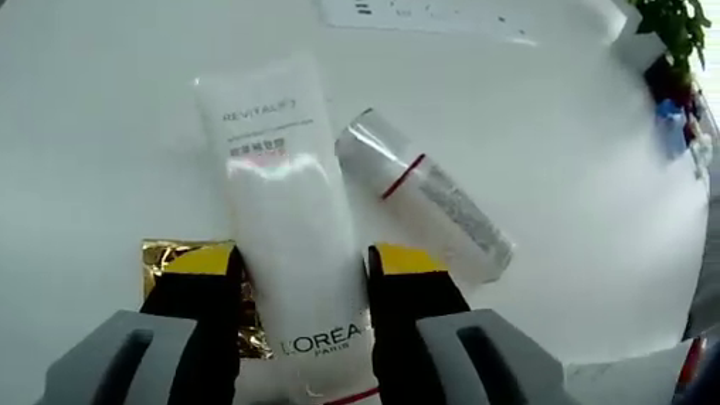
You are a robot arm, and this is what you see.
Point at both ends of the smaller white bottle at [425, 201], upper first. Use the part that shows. [349, 125] and [497, 277]
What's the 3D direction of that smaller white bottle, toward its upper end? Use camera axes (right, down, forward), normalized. x=-0.69, y=-0.72, z=0.03
